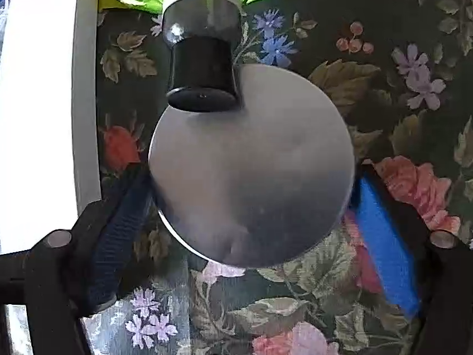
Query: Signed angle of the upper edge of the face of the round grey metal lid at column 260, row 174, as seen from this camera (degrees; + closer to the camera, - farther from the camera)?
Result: -2
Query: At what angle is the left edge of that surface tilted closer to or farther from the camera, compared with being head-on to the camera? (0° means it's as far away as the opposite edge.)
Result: 1 deg farther
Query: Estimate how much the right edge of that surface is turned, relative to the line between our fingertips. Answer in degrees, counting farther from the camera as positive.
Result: -4
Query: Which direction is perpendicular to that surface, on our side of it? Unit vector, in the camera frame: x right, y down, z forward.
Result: [-0.09, -0.02, -1.00]
